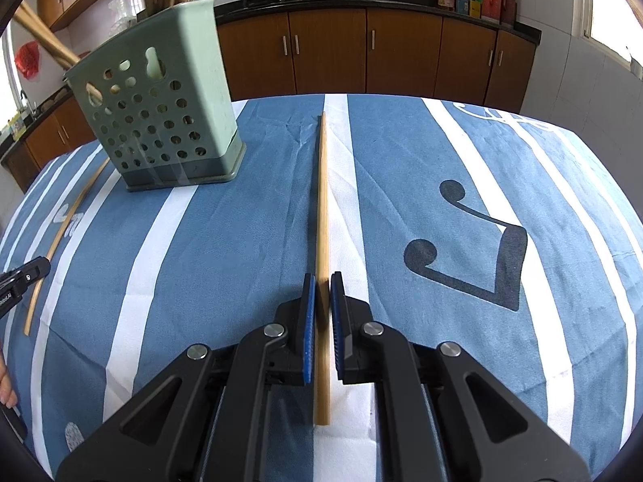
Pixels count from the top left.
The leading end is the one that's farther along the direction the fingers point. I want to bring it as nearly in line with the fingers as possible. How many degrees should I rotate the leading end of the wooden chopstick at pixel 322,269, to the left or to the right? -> 0 degrees
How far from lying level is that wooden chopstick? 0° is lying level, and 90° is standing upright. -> 0 degrees
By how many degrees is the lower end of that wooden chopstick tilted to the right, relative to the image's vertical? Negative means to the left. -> 0
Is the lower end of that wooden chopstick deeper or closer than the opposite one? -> closer
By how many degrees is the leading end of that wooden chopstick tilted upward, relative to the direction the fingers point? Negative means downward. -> 35
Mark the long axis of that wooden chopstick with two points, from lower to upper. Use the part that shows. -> 322,425 and 323,111
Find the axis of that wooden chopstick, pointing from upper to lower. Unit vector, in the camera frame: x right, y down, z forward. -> [-0.01, 0.82, -0.57]
